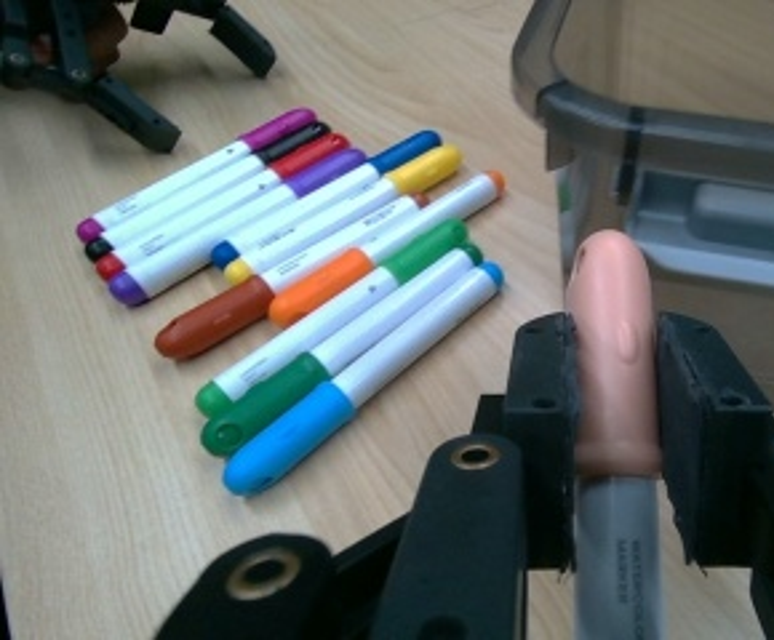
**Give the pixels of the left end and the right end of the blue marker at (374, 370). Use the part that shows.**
(228, 487) and (499, 269)

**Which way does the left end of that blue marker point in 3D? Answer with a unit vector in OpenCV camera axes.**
x=-0.73, y=0.58, z=-0.36

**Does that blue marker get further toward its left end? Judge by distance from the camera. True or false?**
false

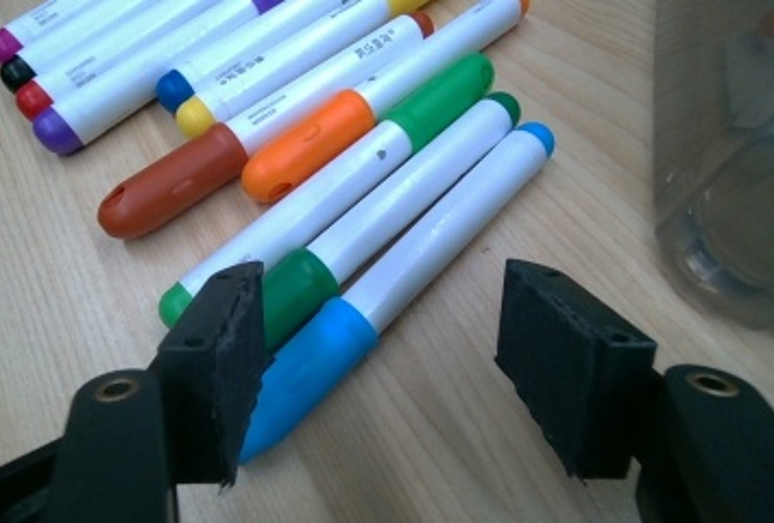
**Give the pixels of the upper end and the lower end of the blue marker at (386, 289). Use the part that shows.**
(544, 126) and (230, 449)

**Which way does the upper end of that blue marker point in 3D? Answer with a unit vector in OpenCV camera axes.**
x=0.65, y=-0.65, z=0.40

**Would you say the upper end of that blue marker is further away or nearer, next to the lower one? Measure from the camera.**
further away

